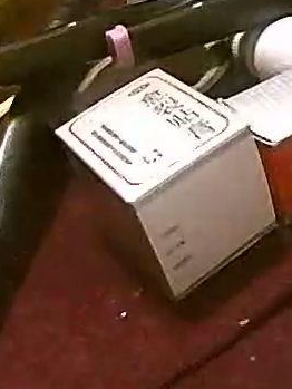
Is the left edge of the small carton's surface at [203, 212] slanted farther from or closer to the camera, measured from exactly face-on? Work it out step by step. Normal (right, down, forward): (0.46, 0.34, -0.82)
Result: Closer to the camera.
